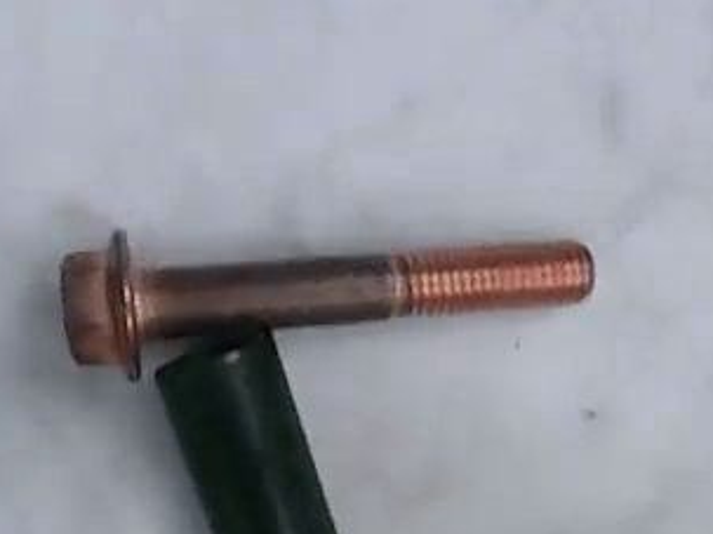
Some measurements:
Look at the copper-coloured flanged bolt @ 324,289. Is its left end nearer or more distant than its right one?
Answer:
Nearer
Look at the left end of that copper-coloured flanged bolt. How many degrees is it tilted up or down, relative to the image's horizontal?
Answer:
4° down
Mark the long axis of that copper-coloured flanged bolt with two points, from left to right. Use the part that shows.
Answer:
62,308 and 594,268
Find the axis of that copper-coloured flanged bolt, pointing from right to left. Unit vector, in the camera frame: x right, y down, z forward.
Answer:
(-0.98, 0.06, -0.19)
